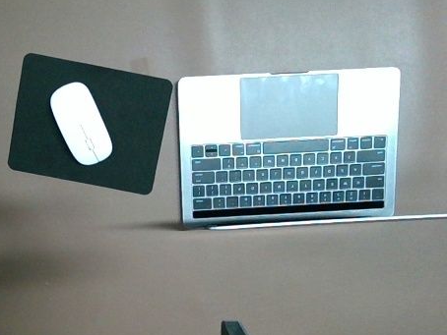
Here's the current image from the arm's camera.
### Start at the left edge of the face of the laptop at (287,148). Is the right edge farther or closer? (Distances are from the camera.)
Farther.

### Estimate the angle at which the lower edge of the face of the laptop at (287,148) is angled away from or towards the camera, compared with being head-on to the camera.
3° away.

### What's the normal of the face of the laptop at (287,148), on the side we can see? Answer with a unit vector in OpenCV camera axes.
[0.22, 0.09, -0.97]

